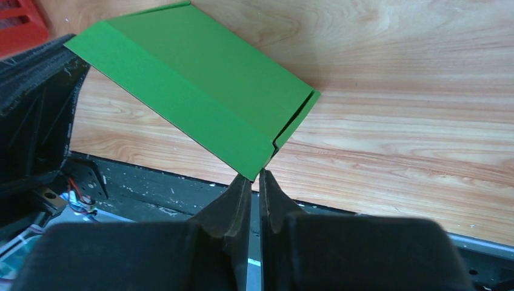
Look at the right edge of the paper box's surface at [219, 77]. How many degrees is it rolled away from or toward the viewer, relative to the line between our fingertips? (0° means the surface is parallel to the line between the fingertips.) away by 25 degrees
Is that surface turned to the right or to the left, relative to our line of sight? right
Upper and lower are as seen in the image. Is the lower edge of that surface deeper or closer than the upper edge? closer
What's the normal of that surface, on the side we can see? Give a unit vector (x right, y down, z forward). (0.41, -0.63, -0.66)
